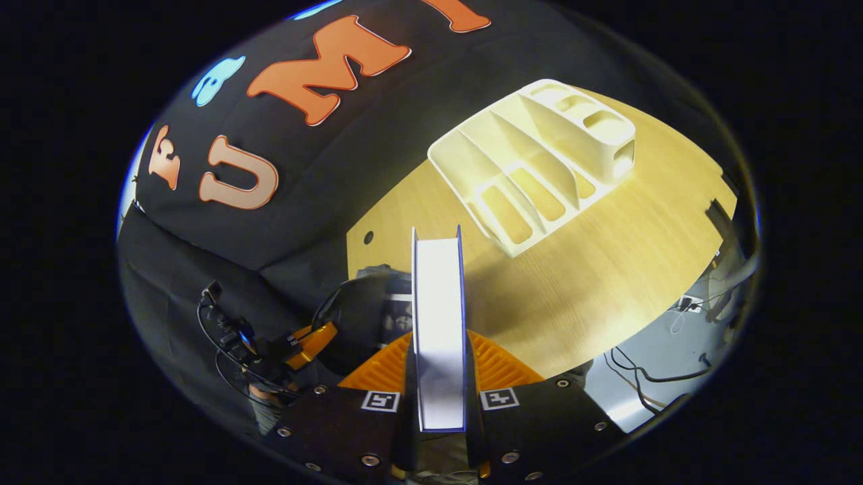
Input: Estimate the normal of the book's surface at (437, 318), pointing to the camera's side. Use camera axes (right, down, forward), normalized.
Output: (-0.08, -0.40, -0.92)
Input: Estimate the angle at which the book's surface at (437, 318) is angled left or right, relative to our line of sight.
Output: 3° left.
